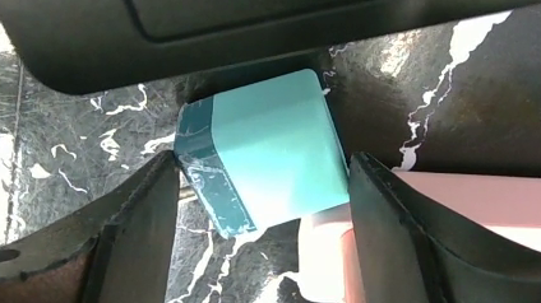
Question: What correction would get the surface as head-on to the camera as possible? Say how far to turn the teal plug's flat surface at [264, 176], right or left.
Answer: 0°

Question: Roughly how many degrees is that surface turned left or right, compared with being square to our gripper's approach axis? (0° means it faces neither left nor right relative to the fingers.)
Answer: 0°

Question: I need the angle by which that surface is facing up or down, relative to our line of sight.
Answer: 41° down

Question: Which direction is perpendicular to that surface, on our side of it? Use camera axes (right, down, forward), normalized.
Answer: [0.01, 0.62, -0.78]

